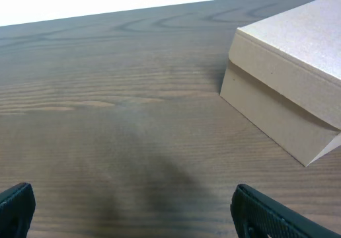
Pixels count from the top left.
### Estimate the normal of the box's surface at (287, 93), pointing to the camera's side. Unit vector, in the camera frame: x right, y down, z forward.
(-0.84, 0.42, -0.33)

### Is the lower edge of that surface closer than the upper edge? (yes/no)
no

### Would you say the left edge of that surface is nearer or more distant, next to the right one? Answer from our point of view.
more distant

